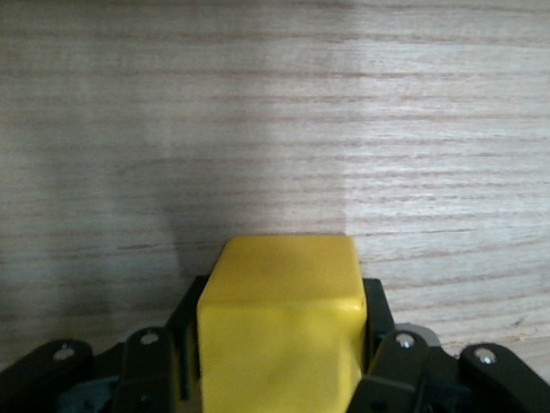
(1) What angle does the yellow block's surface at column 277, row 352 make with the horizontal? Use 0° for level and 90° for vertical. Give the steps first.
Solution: Normal (right, down, forward): [-0.07, 0.29, -0.95]
Up: [0.02, 0.34, -0.94]
Result: 6°
